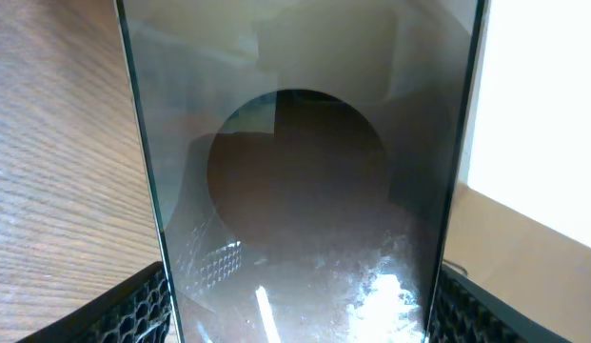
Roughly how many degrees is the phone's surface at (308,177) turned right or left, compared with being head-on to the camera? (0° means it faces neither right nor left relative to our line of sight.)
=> 0 deg
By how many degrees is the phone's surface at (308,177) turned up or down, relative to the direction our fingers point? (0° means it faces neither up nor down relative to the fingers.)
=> 7 deg up
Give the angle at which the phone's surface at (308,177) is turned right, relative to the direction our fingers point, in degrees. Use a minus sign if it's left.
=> -1
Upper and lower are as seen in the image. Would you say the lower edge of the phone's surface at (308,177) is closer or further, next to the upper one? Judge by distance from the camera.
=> further
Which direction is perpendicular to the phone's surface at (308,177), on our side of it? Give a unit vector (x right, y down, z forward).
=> [-0.05, 0.33, -0.94]
